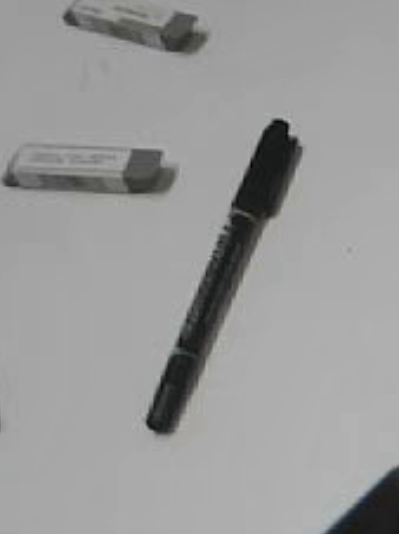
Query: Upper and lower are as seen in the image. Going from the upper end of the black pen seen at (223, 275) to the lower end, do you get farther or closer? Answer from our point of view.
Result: closer
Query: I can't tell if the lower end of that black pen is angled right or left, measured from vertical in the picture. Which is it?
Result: left
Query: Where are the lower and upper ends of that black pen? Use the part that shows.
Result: (156, 431) and (287, 123)
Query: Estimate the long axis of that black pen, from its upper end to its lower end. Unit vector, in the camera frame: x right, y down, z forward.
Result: (-0.33, 0.81, -0.49)
